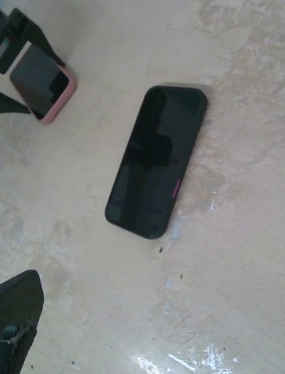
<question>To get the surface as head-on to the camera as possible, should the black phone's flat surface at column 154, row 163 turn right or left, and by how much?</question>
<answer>turn it right by 34°</answer>
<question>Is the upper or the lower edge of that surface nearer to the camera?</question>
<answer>lower</answer>
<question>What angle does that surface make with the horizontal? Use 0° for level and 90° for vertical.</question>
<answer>3°</answer>
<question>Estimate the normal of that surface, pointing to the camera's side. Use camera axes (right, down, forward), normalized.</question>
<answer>[-0.57, -0.20, -0.80]</answer>
